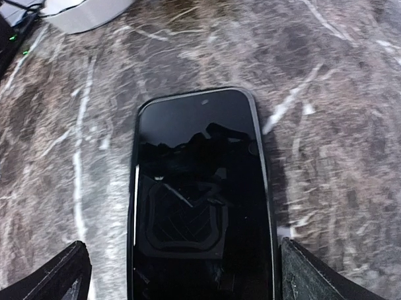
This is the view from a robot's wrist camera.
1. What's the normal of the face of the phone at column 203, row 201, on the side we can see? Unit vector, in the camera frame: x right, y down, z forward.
[-0.16, -0.37, -0.91]
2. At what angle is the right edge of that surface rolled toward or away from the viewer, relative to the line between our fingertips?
toward the viewer by 13°
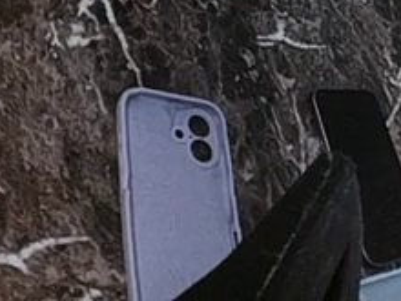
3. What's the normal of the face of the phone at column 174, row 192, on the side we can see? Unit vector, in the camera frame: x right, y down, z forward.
[0.45, -0.30, -0.84]
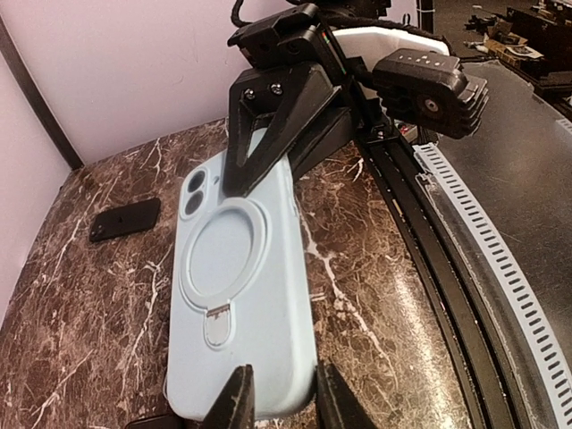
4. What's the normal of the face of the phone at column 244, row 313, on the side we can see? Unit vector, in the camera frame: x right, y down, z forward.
[-0.58, -0.48, -0.66]
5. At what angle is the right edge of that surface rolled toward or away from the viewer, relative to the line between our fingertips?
toward the viewer by 35°
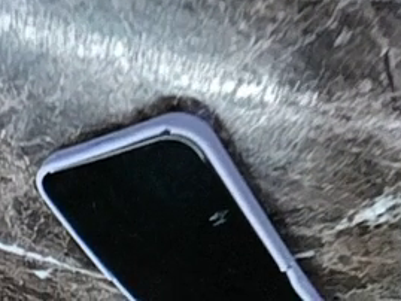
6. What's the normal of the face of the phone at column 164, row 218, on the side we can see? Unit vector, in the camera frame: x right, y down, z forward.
[-0.09, 0.61, -0.79]
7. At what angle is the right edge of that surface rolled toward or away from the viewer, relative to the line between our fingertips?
toward the viewer by 6°
